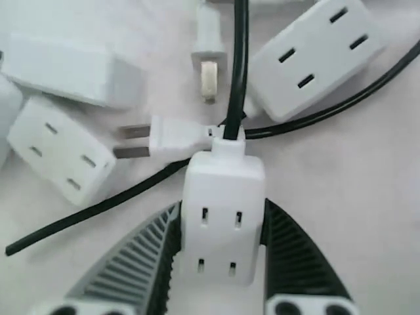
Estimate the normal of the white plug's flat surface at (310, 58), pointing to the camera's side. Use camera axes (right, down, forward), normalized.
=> x=-0.16, y=0.16, z=-0.97
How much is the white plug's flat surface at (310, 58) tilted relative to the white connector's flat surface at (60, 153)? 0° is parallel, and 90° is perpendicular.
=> 5°
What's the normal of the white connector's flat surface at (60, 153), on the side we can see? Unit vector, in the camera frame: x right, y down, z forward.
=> x=-0.19, y=0.07, z=-0.98
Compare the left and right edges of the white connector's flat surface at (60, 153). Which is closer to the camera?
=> the right edge
